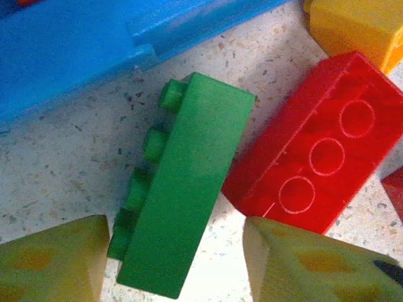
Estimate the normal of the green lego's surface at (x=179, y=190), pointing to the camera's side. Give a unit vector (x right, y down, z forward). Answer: [0.22, 0.20, -0.95]
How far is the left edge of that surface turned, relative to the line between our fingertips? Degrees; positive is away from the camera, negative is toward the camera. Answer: -8
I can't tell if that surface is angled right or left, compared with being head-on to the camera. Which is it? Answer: Right.
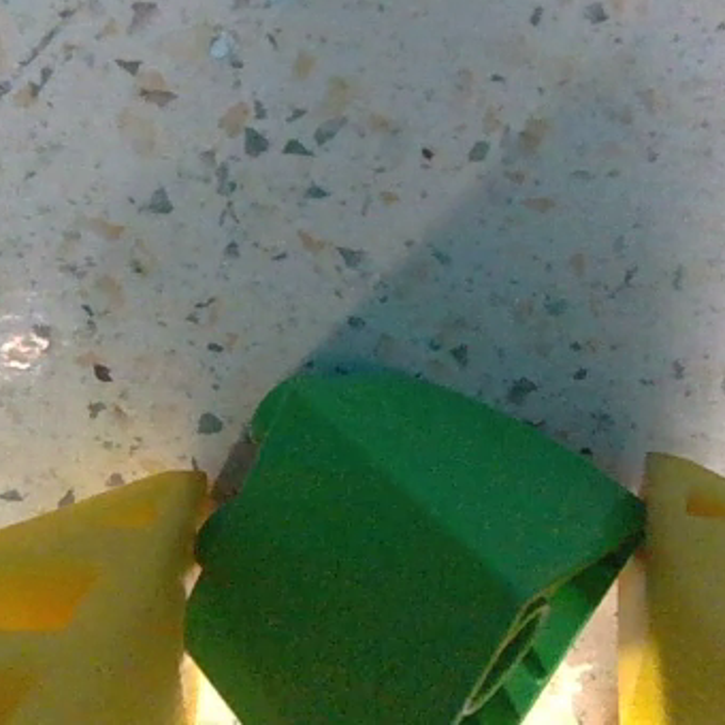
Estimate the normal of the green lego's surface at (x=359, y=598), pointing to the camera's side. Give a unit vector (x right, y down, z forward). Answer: [-0.48, 0.01, -0.88]
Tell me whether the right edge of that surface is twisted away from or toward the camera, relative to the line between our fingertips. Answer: Toward.
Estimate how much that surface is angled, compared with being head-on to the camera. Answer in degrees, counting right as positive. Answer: -30
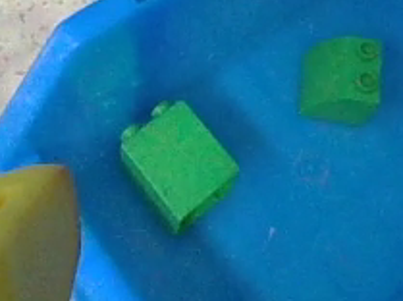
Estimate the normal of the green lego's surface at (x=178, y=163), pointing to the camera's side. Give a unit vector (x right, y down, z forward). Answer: [0.12, -0.33, -0.93]
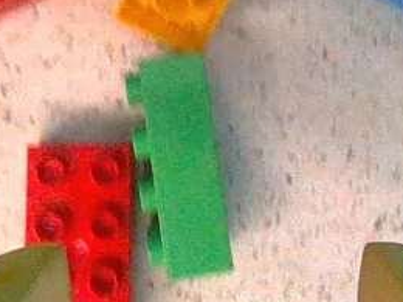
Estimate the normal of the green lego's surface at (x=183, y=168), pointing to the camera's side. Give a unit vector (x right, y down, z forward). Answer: [0.08, 0.04, -1.00]
